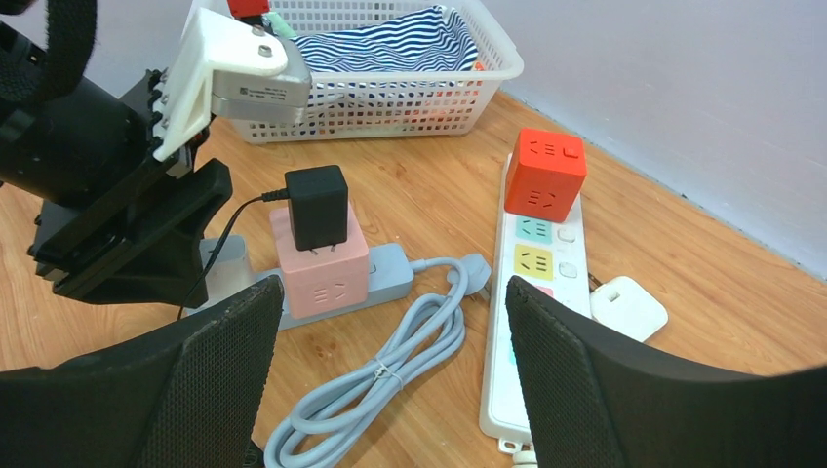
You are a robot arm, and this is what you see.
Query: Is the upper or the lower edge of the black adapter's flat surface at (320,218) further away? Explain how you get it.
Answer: Normal (right, down, forward): [0.33, 0.73, -0.60]
Result: lower
